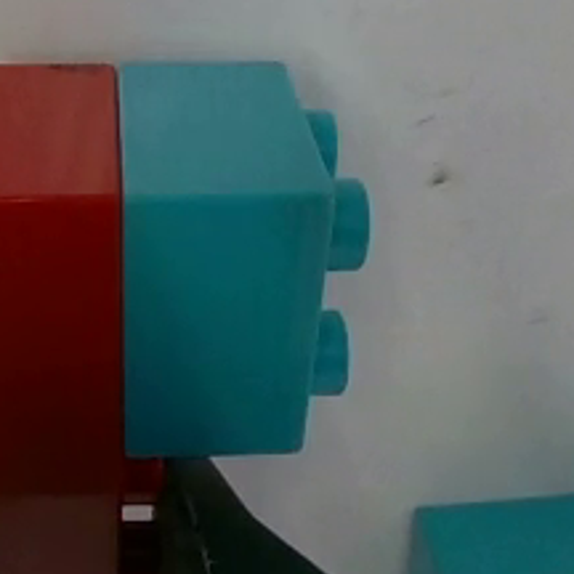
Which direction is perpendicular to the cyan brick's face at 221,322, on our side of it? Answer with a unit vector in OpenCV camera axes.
[0.19, 0.55, -0.82]
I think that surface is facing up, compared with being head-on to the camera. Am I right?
no
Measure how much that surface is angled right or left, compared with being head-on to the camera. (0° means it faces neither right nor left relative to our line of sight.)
right by 9°
